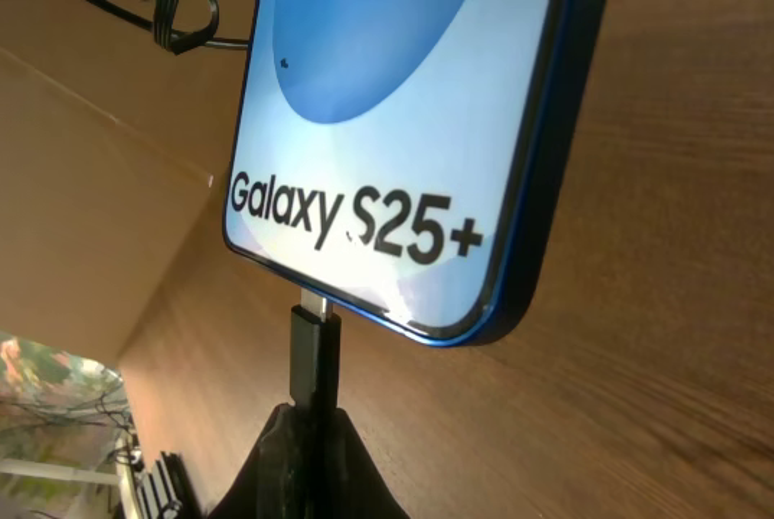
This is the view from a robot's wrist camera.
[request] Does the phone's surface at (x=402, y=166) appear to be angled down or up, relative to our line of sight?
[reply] Up
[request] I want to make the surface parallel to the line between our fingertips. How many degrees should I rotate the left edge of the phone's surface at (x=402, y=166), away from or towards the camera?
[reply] Turn it towards the camera by 51°
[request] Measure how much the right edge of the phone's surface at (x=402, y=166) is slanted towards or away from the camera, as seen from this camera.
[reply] Towards by 42°
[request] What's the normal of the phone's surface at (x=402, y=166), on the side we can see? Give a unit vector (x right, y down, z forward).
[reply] [-0.68, -0.09, -0.73]
